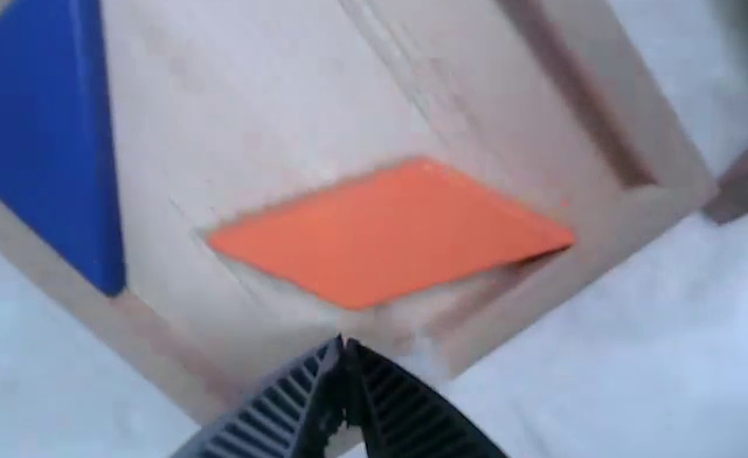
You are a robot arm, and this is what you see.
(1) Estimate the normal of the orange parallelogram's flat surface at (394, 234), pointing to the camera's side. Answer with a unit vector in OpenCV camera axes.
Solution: x=-0.03, y=0.29, z=-0.96
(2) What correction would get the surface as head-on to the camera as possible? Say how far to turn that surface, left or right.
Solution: 0°.
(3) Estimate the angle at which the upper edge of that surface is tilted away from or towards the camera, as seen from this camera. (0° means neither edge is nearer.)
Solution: 17° towards.
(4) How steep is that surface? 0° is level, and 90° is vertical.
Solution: 0°.
